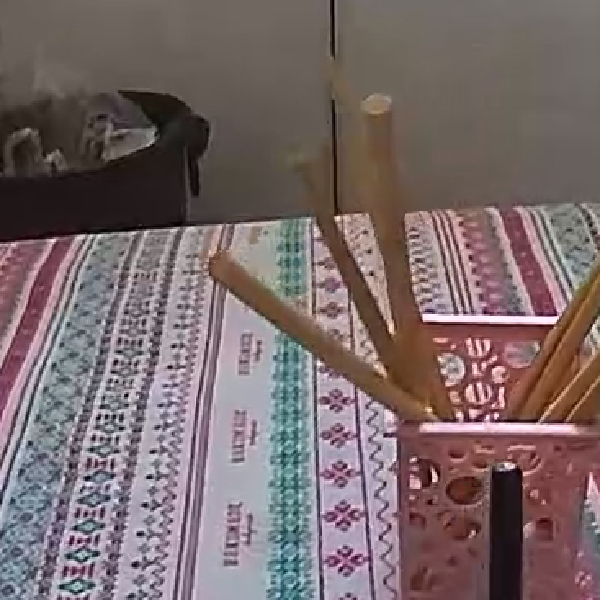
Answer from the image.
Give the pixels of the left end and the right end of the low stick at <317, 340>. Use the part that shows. <206, 259> and <428, 421>
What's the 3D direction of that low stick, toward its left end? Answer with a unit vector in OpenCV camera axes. x=-0.54, y=-0.42, z=-0.73
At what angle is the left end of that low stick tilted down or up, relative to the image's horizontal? 36° up
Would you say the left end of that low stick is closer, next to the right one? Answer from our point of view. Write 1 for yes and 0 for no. 1
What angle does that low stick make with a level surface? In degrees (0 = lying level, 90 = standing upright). 48°
